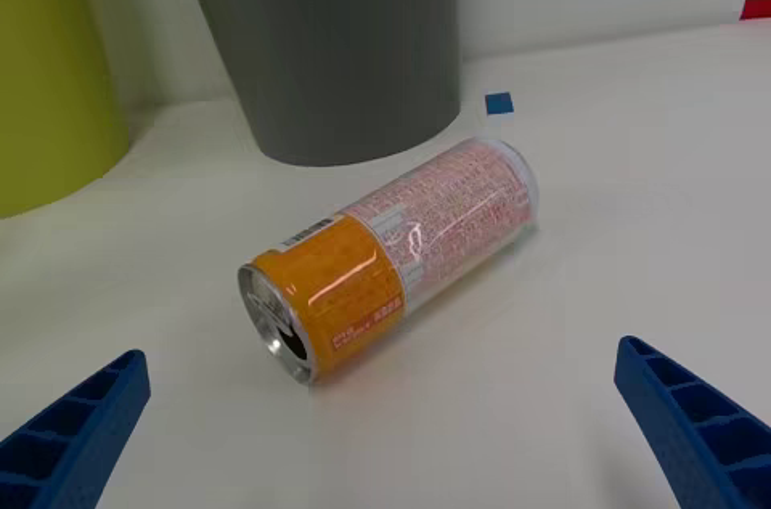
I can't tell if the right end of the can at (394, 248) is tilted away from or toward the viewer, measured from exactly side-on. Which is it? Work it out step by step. Ends: right (522, 157); left (264, 341)
Axis, left to right (right, down, forward): [0.73, -0.51, 0.46]
Result: Away from the viewer
